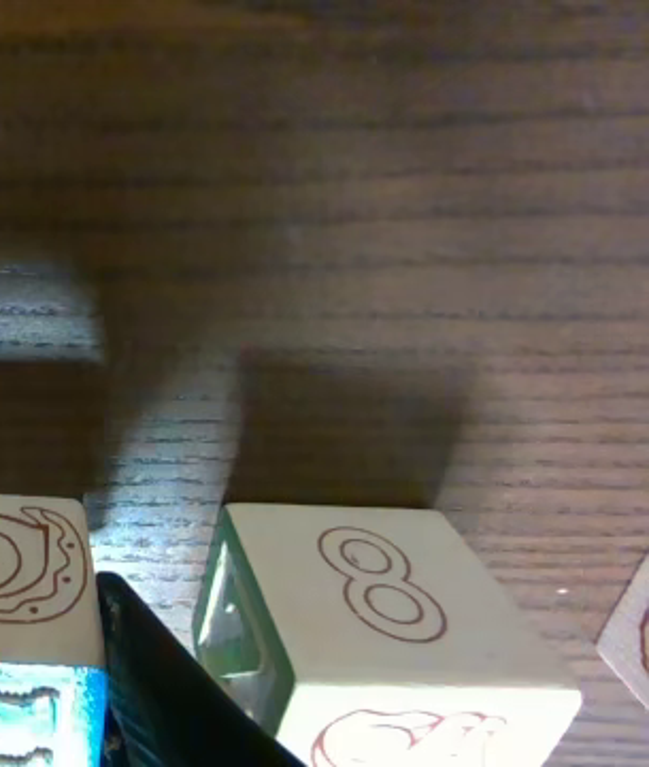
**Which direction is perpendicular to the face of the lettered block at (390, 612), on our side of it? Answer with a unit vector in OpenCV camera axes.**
[0.26, -0.85, -0.46]

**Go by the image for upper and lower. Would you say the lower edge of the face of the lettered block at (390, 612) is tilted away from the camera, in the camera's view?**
No

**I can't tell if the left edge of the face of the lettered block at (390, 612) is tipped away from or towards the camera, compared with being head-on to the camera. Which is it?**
Towards

